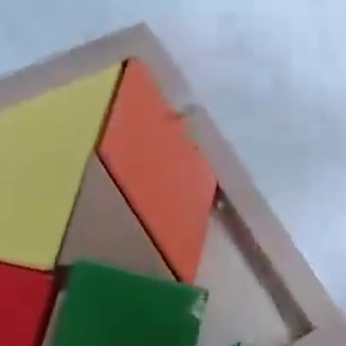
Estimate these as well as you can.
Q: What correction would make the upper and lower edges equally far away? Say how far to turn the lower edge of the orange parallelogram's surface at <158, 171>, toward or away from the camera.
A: Turn it away from the camera by 24 degrees.
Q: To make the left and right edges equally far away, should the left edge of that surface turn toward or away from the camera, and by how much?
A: 0 degrees.
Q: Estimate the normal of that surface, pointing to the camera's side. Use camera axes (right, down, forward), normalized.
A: [0.02, -0.41, -0.91]
